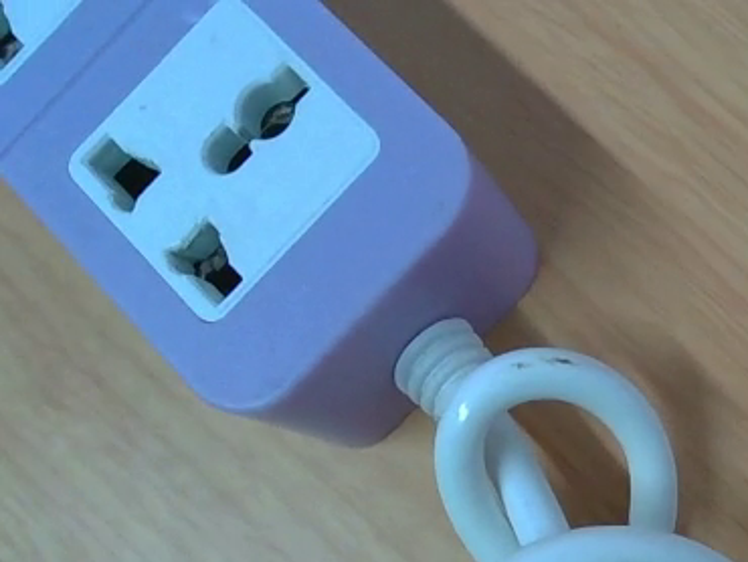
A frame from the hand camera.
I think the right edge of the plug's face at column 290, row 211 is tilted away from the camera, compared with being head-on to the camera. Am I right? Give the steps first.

Normal (right, down, forward): [-0.43, -0.29, -0.86]
Result: No

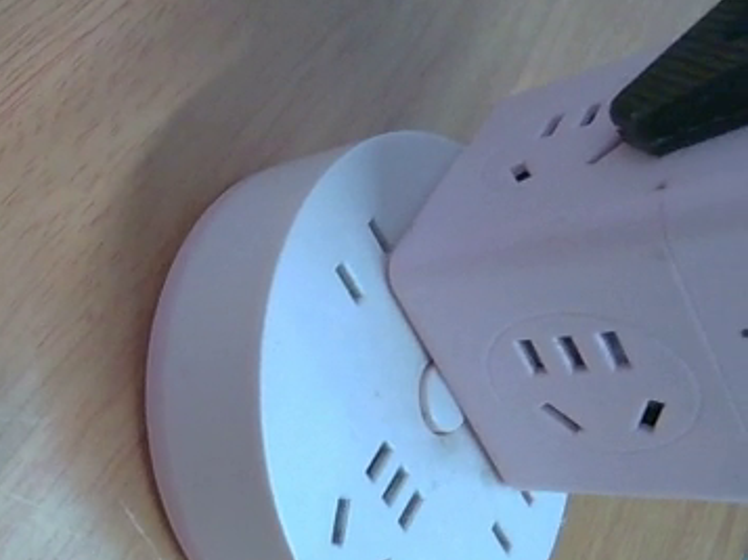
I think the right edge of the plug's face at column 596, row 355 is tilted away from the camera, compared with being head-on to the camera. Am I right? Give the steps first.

Normal (right, down, forward): [-0.38, 0.63, -0.68]
Result: No

